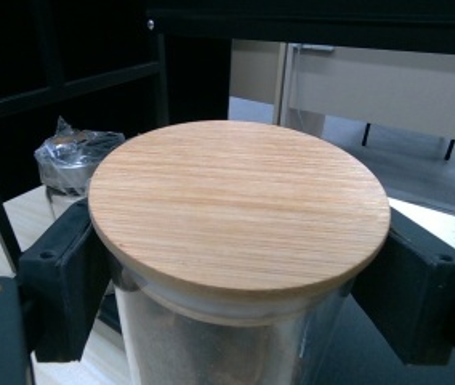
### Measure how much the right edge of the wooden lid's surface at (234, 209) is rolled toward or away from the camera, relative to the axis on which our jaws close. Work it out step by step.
Normal (right, down, forward): x=0.06, y=-0.83, z=-0.56
Line between the fingertips: x=0.99, y=0.01, z=0.10
Result: 0 degrees

